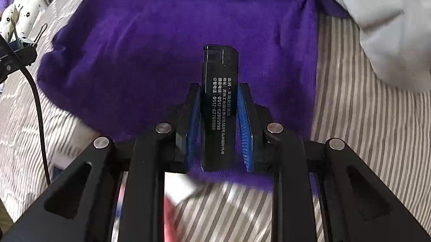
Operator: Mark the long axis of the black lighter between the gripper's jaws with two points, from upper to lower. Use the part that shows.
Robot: x=220, y=45 and x=216, y=171
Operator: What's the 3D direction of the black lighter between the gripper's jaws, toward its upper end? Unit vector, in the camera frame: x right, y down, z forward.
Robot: [0.04, -1.00, 0.00]
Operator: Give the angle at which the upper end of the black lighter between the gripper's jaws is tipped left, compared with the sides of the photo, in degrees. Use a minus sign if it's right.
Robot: -2
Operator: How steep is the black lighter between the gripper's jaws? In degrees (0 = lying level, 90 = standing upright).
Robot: 10 degrees
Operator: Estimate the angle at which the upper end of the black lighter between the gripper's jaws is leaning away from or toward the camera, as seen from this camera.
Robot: away from the camera by 4 degrees
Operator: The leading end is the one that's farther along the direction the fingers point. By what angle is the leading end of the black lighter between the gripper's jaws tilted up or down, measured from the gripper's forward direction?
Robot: up by 51 degrees
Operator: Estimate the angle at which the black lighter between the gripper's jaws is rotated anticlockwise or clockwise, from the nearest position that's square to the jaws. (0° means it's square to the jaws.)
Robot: clockwise by 2 degrees
